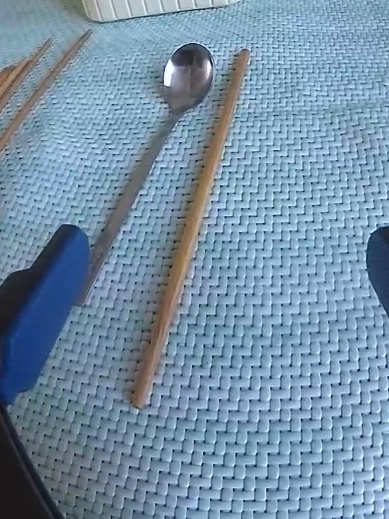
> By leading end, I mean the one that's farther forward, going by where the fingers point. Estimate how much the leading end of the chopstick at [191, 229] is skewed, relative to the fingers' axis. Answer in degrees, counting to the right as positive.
13
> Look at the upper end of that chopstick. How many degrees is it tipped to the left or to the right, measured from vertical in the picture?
17 degrees to the right
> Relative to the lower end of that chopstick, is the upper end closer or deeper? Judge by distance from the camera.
deeper
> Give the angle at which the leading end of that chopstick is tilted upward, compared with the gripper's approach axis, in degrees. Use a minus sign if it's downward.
29
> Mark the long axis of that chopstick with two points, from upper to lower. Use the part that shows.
[246, 48] and [137, 408]
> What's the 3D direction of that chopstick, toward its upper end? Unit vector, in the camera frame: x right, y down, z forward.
x=0.25, y=-0.88, z=0.41
